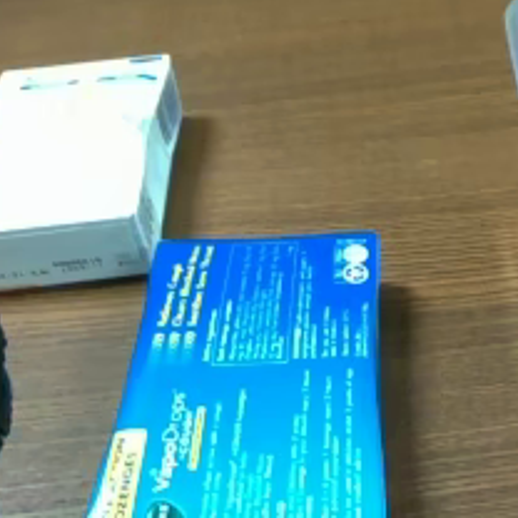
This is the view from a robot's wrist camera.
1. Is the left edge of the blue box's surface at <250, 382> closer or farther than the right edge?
farther
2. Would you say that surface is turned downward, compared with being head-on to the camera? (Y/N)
N
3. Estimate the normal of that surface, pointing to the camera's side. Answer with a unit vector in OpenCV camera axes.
[-0.13, -0.68, -0.72]
